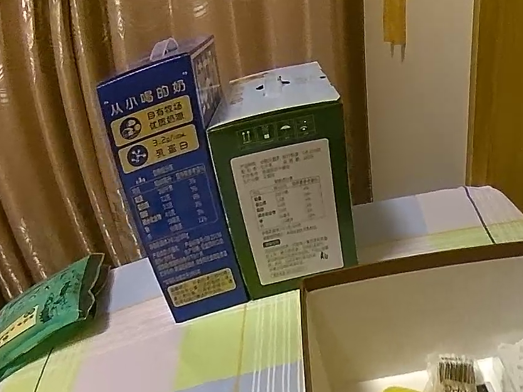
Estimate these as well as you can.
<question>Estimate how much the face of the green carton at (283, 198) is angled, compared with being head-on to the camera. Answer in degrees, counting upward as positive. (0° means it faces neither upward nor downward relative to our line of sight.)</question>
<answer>-24</answer>
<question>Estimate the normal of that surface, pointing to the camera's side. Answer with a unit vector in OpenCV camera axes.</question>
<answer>x=0.00, y=0.40, z=-0.92</answer>
